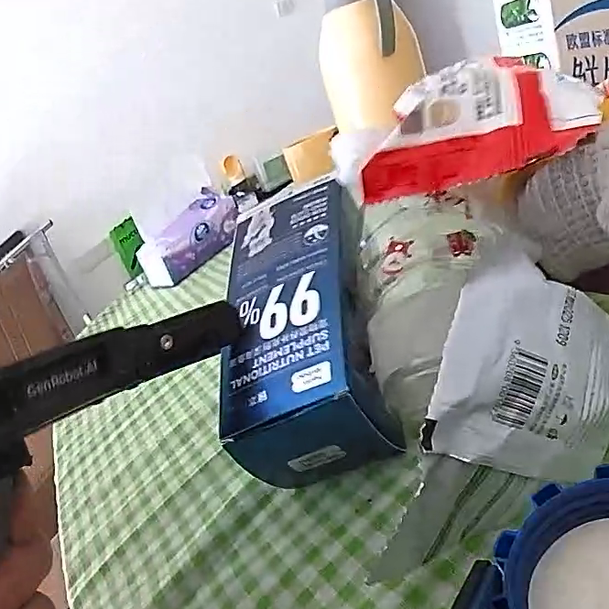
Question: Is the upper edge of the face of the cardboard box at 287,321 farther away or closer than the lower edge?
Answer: Farther away.

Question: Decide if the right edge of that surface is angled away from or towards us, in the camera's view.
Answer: Towards us.

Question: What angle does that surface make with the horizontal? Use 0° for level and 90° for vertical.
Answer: 24°.

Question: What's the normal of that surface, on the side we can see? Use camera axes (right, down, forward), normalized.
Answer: x=-0.51, y=-0.57, z=-0.65

